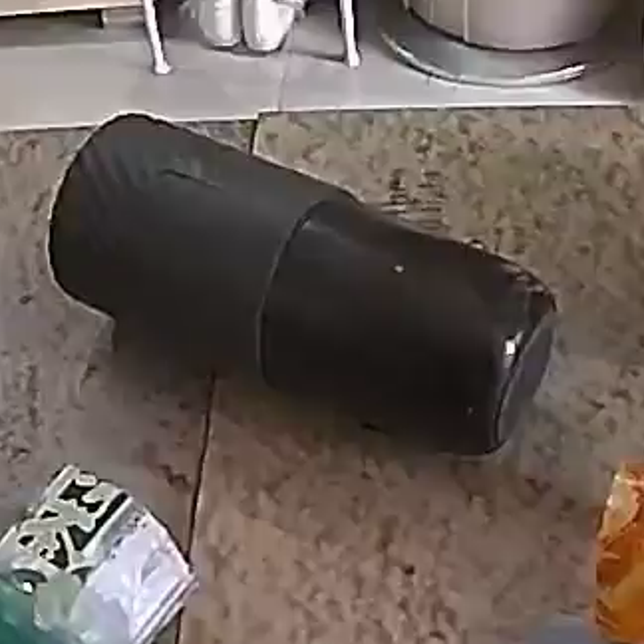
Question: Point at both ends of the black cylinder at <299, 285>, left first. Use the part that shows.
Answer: <62, 184> and <538, 384>

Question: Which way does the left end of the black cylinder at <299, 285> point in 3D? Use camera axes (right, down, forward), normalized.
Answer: (-0.88, -0.37, 0.31)

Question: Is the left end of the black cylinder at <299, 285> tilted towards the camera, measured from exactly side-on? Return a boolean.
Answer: false

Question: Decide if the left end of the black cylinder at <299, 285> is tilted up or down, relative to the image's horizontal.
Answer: up

